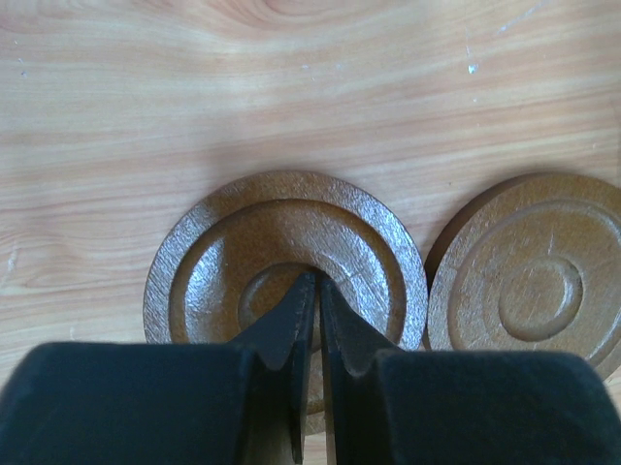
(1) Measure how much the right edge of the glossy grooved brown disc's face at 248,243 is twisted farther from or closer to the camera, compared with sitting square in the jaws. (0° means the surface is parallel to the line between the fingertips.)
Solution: 8 degrees farther from the camera.
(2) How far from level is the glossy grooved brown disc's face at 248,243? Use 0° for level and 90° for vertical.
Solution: 1 degree.
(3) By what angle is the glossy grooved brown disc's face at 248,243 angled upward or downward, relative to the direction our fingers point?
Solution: 37 degrees upward.
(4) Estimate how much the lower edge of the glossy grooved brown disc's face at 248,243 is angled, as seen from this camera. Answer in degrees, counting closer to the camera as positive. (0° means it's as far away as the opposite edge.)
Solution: -14
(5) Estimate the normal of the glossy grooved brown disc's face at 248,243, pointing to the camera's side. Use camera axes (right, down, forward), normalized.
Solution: x=0.11, y=0.21, z=-0.97
